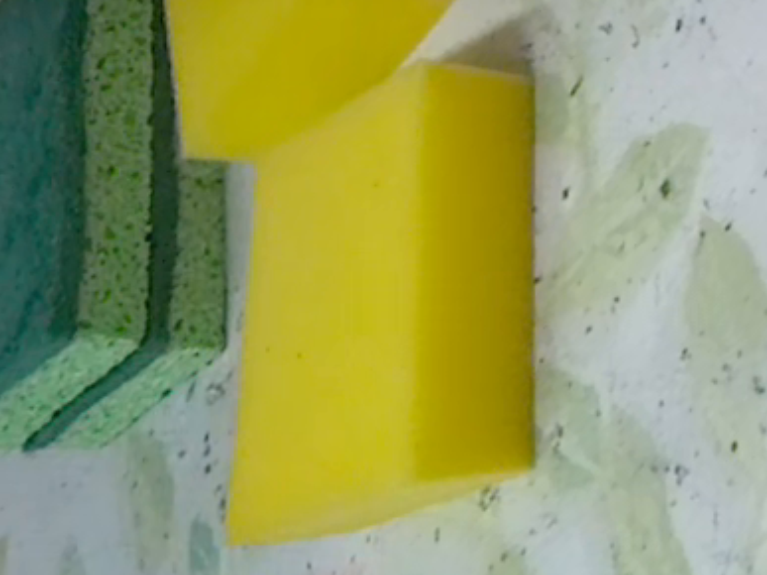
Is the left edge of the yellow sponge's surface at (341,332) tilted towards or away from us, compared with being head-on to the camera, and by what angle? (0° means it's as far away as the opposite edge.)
63 degrees away

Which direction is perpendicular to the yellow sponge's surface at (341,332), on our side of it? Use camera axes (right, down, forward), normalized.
x=-0.88, y=-0.07, z=-0.47

